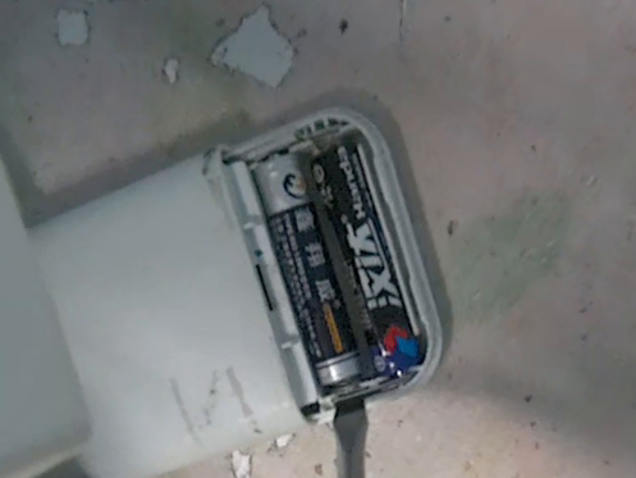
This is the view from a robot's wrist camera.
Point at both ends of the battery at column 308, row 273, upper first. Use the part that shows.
column 271, row 157 and column 343, row 384
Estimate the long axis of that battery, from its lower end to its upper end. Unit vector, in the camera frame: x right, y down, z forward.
[-0.32, -0.93, 0.18]
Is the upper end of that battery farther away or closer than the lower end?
Farther away.
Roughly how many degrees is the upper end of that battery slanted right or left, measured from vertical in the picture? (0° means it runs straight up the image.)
18 degrees left.
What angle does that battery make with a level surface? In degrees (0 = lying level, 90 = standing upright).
3 degrees.
